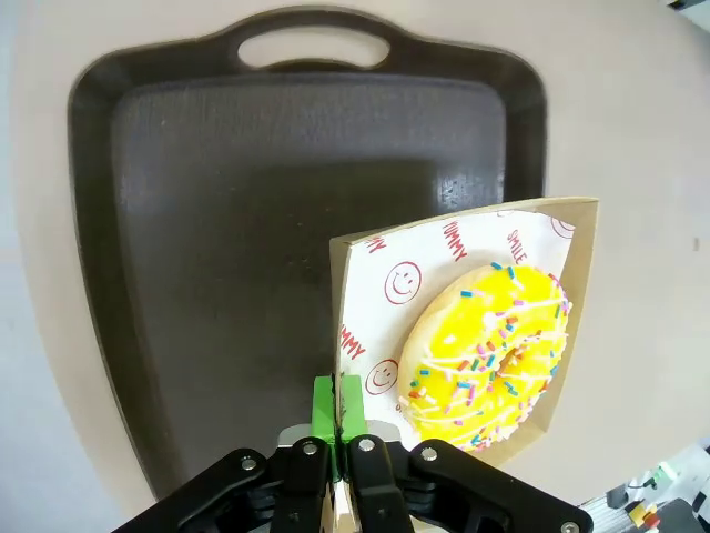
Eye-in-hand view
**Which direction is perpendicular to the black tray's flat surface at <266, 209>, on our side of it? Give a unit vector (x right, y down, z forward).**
x=0.17, y=0.28, z=-0.95

